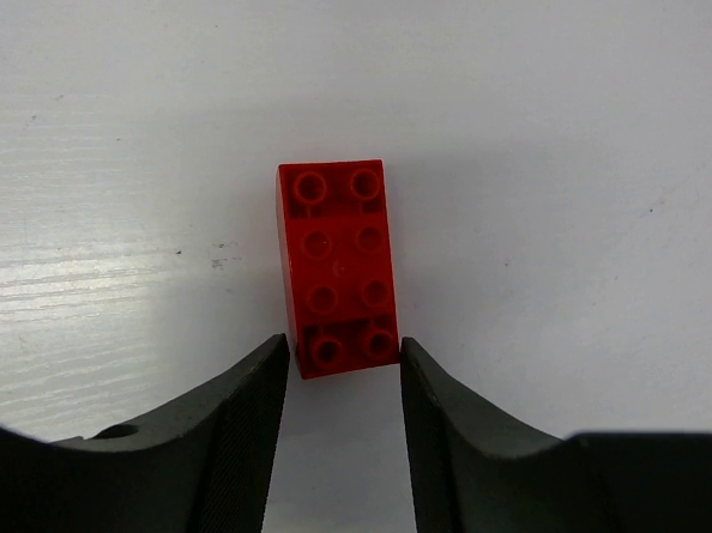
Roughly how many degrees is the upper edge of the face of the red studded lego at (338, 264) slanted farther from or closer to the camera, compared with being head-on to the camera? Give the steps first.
Normal (right, down, forward): [0.23, 0.00, -0.97]
Result: 0°

